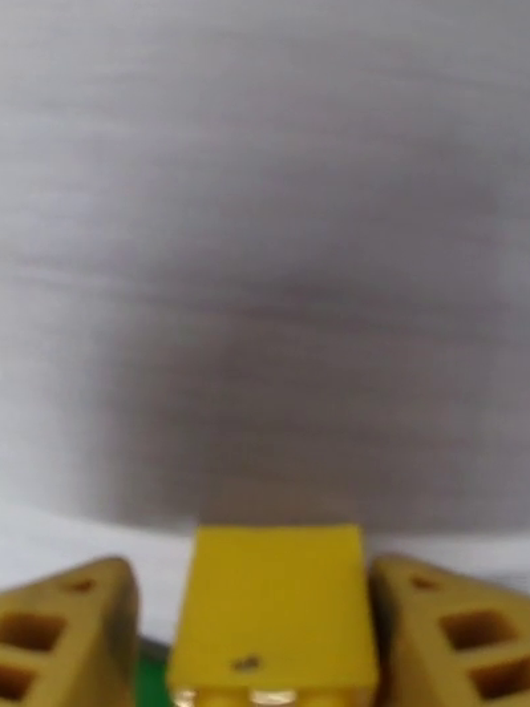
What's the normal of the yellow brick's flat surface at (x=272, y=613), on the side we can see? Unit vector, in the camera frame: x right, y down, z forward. [-0.03, -0.93, -0.35]
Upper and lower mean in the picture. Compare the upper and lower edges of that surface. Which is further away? The upper edge.
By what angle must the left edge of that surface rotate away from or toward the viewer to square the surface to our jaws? Turn it 1° toward the viewer.
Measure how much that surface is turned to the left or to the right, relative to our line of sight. 1° to the left.
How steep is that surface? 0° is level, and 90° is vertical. 87°.
